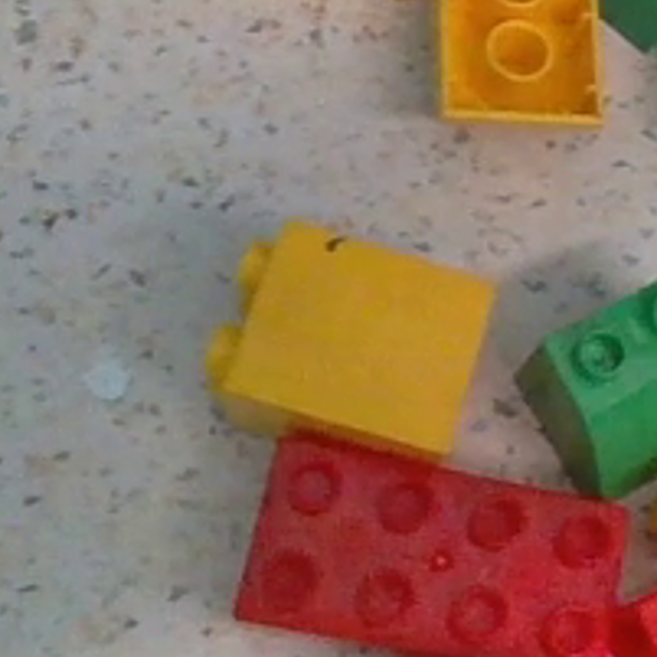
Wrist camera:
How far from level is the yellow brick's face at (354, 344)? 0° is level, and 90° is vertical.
2 degrees.

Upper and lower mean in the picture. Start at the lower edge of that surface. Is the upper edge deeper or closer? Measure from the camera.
Deeper.

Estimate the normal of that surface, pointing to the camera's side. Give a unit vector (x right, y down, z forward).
x=0.04, y=-0.24, z=-0.97

